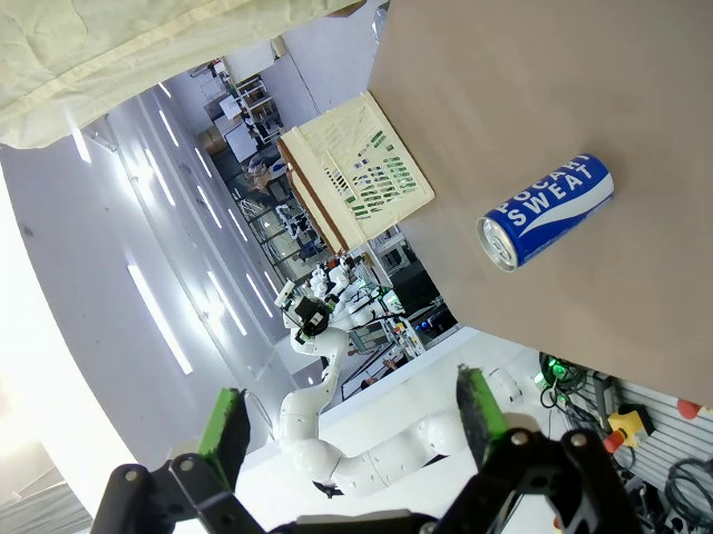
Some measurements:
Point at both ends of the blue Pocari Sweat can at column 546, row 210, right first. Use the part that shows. column 603, row 163 and column 489, row 256
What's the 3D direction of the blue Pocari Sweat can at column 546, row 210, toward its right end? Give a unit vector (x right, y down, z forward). [0.81, -0.57, 0.11]
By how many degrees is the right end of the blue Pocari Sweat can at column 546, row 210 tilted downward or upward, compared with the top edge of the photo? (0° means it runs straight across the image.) Upward by 39 degrees.
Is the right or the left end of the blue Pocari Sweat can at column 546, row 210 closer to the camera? The left end.
